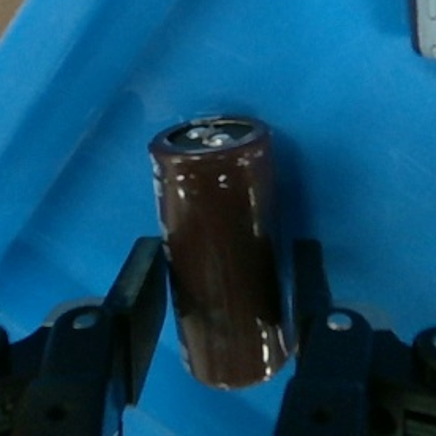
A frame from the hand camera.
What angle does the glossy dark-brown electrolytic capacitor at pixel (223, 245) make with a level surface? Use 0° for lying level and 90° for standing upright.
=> 1 degree.
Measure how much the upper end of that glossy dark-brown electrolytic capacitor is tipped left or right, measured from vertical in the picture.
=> Left by 6 degrees.
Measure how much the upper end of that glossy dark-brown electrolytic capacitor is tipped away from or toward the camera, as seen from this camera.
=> Toward the camera by 28 degrees.
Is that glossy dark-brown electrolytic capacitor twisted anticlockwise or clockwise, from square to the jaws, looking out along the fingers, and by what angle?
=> Anticlockwise by 3 degrees.
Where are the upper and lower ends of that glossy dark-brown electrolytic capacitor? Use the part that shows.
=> (210, 118) and (238, 386)
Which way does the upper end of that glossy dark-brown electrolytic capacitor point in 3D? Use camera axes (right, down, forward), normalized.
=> (-0.10, -0.90, -0.41)
